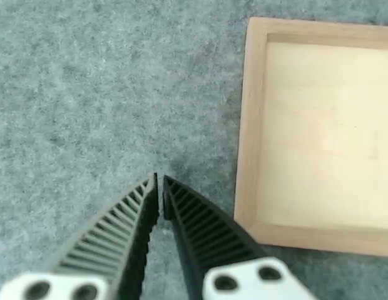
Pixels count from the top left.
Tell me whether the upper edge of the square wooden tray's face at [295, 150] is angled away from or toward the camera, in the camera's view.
Away

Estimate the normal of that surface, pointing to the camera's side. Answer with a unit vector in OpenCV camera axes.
(-0.06, -0.18, -0.98)

